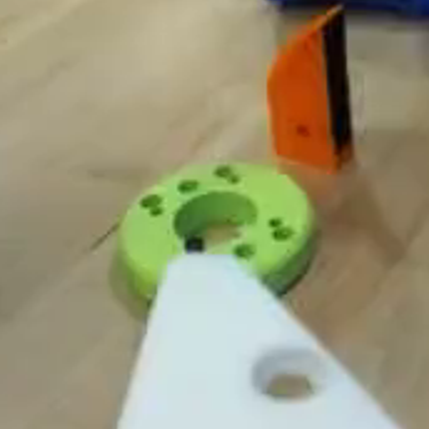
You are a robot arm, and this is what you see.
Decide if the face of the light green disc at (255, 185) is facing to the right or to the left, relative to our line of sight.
to the left
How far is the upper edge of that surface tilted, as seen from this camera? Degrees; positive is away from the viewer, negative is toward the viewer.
52
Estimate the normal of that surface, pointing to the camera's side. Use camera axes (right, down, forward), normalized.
x=-0.14, y=-0.76, z=-0.63
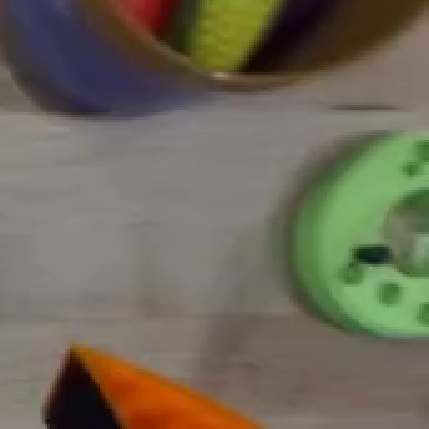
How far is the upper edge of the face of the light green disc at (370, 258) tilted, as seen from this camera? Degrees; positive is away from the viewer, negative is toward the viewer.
12
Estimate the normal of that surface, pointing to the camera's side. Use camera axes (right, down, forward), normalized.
x=0.54, y=-0.21, z=-0.81
